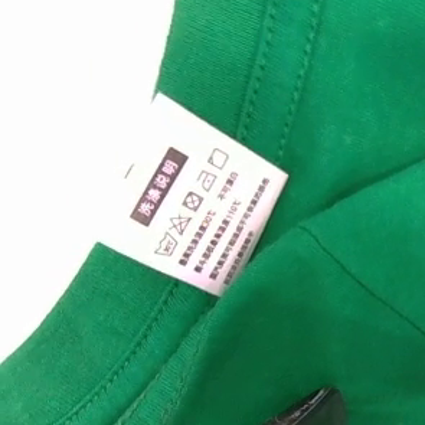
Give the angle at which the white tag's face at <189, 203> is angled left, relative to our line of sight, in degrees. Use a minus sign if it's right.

4

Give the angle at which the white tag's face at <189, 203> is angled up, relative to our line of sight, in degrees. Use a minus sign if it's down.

-10

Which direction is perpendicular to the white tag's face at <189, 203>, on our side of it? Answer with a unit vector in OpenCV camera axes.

x=-0.03, y=0.19, z=-0.98

